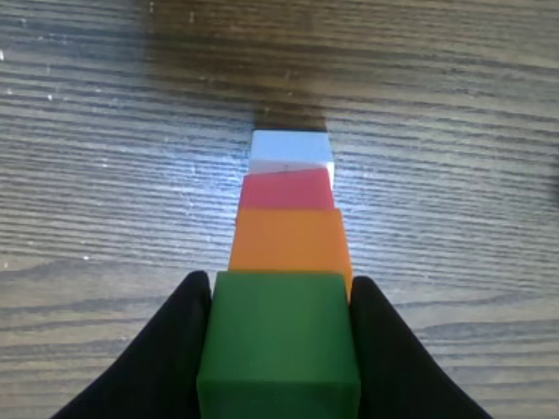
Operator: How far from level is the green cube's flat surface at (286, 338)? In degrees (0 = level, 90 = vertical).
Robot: 80°
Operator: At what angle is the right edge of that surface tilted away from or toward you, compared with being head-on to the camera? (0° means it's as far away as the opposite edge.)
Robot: 0°
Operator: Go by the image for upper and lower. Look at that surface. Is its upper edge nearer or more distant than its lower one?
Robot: More distant
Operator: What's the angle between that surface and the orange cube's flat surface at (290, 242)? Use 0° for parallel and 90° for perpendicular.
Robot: 3°
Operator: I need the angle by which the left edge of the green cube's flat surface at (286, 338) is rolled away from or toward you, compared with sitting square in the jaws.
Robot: 2° away
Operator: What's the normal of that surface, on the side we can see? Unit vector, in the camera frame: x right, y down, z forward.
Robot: [0.00, -0.79, -0.62]
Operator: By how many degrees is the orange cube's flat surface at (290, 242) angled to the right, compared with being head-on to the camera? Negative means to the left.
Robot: -1
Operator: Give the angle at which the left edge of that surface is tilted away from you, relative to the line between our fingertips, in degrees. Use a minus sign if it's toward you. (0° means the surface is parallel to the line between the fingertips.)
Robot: 2
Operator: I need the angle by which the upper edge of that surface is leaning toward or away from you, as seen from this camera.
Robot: 51° away
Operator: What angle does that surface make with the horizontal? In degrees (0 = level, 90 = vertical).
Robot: 83°
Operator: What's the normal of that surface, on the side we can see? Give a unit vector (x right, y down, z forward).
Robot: [-0.02, -0.82, -0.58]
